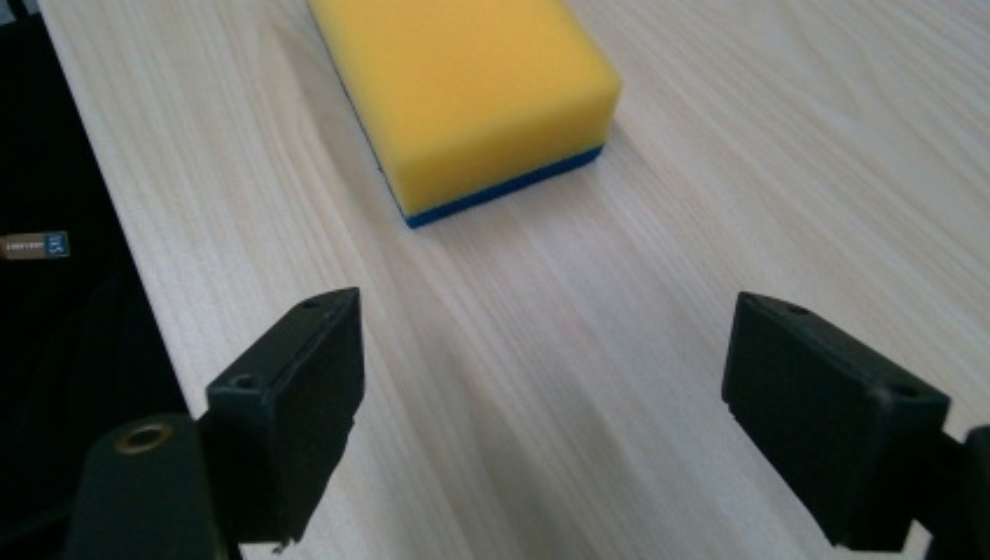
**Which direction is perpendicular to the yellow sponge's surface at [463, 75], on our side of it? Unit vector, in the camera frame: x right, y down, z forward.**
[0.03, -0.36, -0.93]

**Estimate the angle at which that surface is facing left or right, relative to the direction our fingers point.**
Right by 1 degree.

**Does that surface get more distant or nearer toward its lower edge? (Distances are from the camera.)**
Nearer.

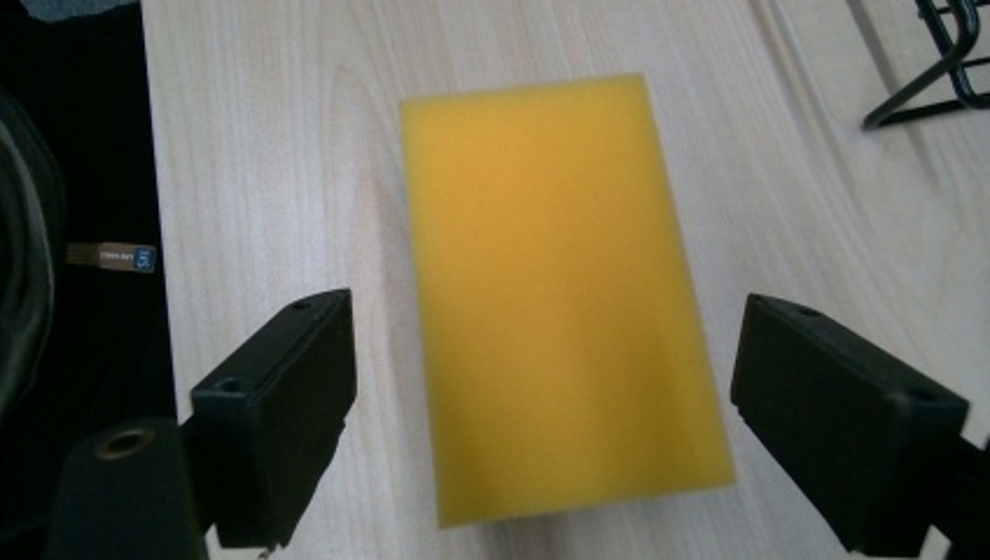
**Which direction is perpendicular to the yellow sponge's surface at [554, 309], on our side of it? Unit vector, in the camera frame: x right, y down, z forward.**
[-0.01, -0.22, -0.98]

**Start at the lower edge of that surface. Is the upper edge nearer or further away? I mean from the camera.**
Further away.

